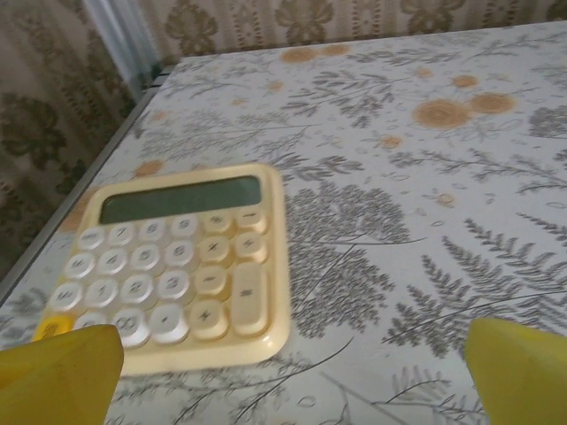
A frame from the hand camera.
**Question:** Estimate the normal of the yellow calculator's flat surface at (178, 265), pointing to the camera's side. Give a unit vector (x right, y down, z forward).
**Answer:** (-0.14, -0.69, -0.71)

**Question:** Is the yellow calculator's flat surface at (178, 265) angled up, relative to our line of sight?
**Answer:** yes

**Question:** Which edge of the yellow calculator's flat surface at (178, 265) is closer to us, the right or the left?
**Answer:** the right edge

